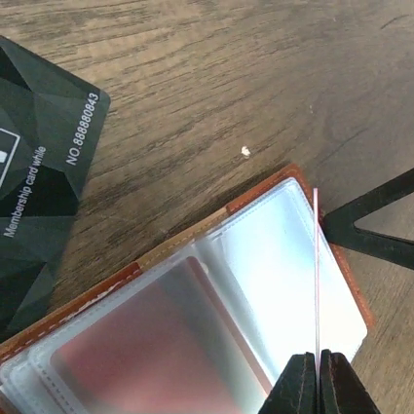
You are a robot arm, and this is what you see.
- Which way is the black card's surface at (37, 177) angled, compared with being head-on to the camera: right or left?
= Right.
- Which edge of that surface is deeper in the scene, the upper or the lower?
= Upper.
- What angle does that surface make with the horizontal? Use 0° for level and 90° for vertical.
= 0 degrees.
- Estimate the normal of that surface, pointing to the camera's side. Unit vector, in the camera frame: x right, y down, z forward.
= x=0.55, y=-0.21, z=-0.81
